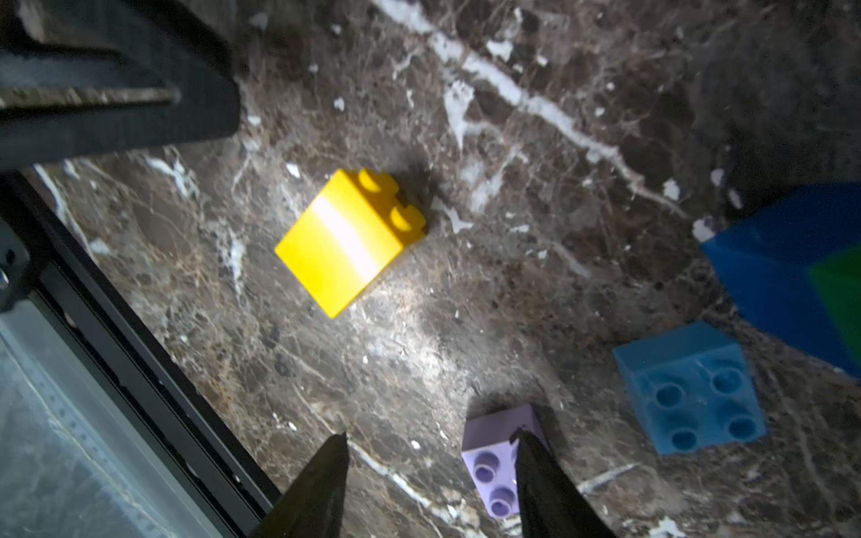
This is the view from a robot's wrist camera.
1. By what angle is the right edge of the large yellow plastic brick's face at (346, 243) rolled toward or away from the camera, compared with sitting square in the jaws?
Toward the camera by 13 degrees.
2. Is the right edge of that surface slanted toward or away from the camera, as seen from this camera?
Toward the camera.
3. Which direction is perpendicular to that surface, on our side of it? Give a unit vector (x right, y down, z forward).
x=-0.21, y=0.22, z=-0.95
